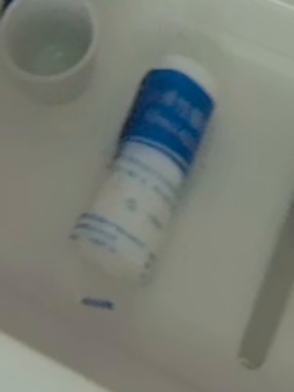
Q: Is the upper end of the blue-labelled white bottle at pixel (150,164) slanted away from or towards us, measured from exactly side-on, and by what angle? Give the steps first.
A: Ends: upper (191,60); lower (107,276)
Axis, lower to upper (right, down, forward): x=0.39, y=-0.88, z=0.28
Result: away by 18 degrees
